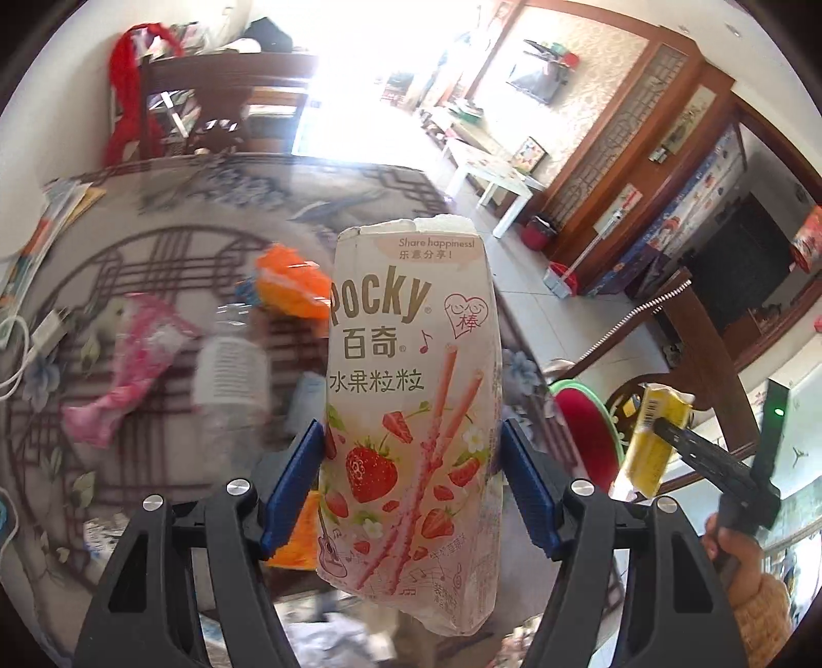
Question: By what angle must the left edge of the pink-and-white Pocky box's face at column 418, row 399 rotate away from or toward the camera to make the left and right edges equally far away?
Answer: 0°.

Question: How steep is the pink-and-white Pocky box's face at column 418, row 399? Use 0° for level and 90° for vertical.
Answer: 37°.

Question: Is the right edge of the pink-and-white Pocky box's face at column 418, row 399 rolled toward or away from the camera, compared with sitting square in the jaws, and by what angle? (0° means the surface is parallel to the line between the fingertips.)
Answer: 2° toward the camera.

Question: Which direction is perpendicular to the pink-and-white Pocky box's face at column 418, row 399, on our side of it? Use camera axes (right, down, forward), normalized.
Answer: [-0.03, -0.12, -0.99]

